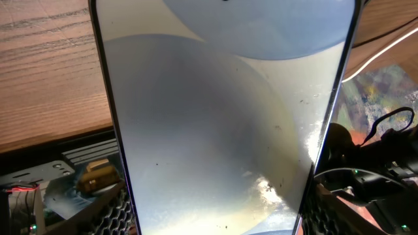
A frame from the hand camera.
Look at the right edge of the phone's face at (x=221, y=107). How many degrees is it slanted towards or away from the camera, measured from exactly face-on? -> away from the camera by 6°
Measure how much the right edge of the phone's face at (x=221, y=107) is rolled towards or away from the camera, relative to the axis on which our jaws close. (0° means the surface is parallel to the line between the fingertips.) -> away from the camera by 3°
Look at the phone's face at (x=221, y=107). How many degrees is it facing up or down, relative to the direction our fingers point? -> down by 1°
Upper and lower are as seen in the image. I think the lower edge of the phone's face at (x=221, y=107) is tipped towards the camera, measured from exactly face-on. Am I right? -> no
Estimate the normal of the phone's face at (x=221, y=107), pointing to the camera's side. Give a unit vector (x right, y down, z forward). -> [0.05, 0.45, -0.89]
